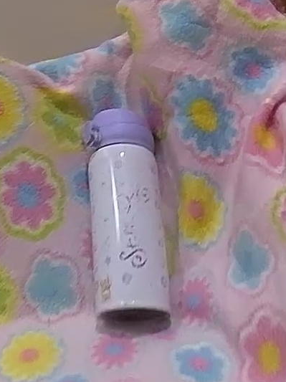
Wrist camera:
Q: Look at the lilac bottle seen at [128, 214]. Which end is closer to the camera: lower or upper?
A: Lower
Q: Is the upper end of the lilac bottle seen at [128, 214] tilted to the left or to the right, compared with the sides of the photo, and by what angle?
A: 4 deg left
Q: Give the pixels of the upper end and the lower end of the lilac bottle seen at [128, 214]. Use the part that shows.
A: [118, 108] and [134, 320]
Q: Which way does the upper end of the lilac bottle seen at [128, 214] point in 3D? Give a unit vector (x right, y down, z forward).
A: (-0.06, -0.89, 0.45)
